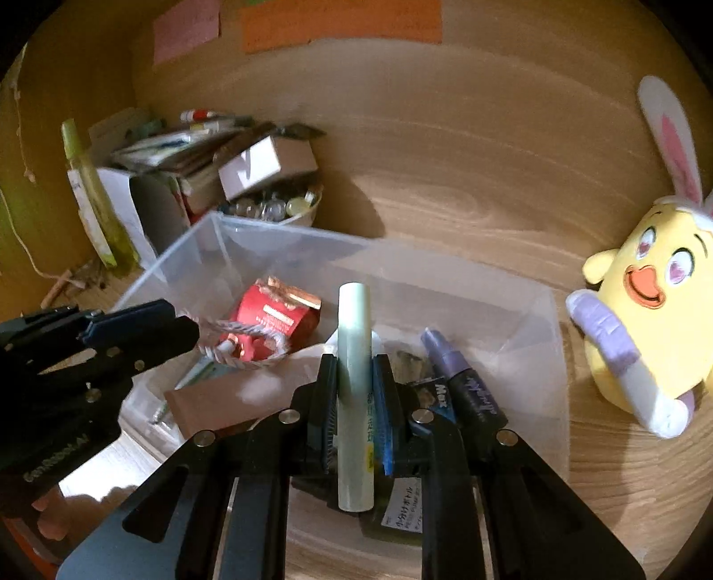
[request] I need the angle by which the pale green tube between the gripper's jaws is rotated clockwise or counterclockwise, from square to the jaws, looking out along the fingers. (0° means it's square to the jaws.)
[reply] counterclockwise by 1°
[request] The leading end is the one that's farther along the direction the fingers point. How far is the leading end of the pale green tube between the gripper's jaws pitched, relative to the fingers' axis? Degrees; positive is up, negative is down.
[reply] 48
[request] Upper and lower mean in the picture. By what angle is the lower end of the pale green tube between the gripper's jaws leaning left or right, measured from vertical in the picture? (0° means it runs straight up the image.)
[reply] right by 1°
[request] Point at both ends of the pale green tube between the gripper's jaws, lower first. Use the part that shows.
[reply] 356,512 and 352,282
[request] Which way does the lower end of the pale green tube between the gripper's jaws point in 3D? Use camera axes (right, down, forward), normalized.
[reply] (0.02, 0.88, -0.48)
